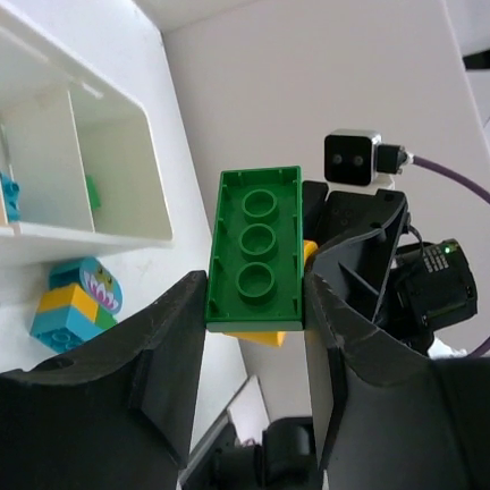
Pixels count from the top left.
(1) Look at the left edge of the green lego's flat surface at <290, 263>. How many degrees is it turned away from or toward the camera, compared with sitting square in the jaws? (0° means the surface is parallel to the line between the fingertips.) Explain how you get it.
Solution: Normal (right, down, forward): x=-0.15, y=-0.56, z=-0.81
Line between the fingertips: x=1.00, y=-0.01, z=-0.08
Result: 5 degrees away
